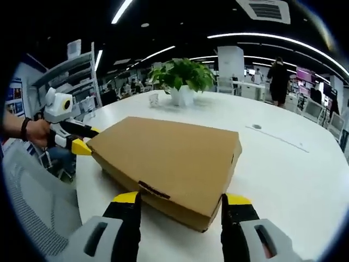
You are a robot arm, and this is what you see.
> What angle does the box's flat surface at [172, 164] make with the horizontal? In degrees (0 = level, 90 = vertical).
3°
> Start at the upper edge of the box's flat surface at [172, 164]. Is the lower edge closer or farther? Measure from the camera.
closer
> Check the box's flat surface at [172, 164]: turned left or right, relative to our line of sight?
left
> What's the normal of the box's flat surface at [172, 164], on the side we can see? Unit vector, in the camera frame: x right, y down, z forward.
(-0.15, -0.87, -0.47)
